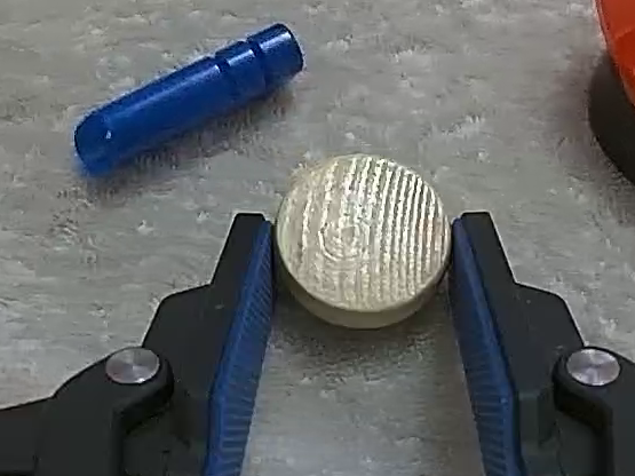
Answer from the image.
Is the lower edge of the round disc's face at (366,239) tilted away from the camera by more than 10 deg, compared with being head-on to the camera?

No.

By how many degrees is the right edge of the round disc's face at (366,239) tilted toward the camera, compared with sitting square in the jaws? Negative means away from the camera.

-1

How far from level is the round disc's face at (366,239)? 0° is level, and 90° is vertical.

3 deg.

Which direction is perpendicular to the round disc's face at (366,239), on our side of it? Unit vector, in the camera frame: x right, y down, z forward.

x=-0.02, y=-0.42, z=-0.91

